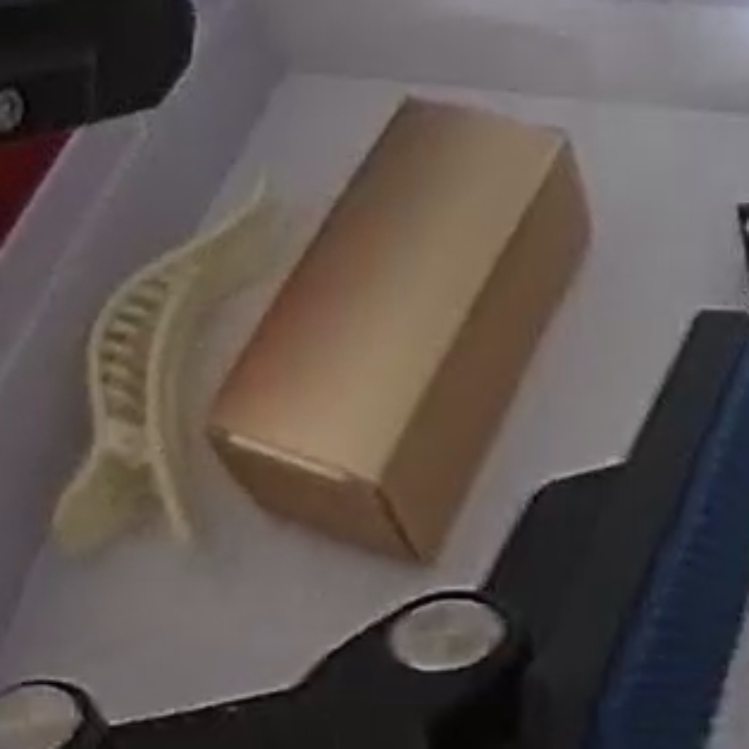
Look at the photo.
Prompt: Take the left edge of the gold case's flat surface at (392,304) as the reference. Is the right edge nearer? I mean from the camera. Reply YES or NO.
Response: YES

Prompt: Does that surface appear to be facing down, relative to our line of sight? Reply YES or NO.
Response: NO

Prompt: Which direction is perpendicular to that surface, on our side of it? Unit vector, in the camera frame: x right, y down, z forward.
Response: x=-0.25, y=-0.56, z=-0.79

